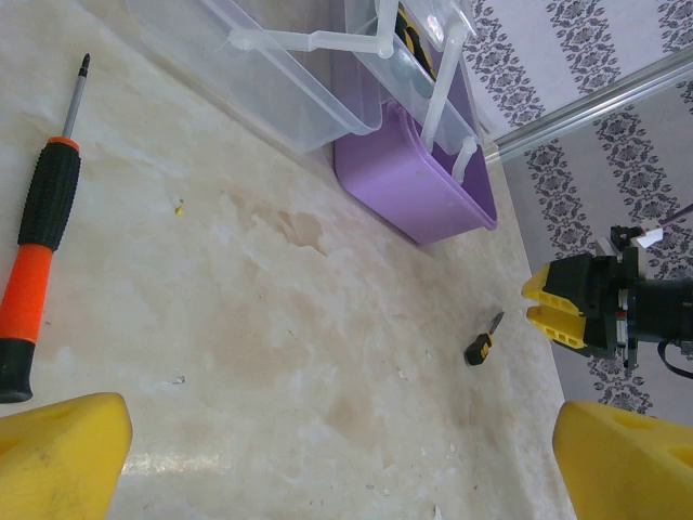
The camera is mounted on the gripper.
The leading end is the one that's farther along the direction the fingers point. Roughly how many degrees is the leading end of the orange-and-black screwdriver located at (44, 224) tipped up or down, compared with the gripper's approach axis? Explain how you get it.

Ends: upper (85, 53); lower (3, 402)
Axis, lower to upper (right, down, forward): (-0.13, -0.88, 0.46)
Fingers: (-0.01, -0.43, 0.90)
Result: Up by 37°.

